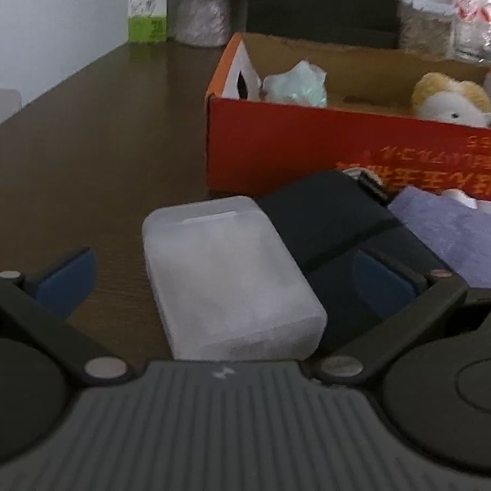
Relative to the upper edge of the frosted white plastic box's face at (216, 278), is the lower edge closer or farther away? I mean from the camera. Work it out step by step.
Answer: Normal (right, down, forward): [0.06, -0.69, -0.72]
Result: closer
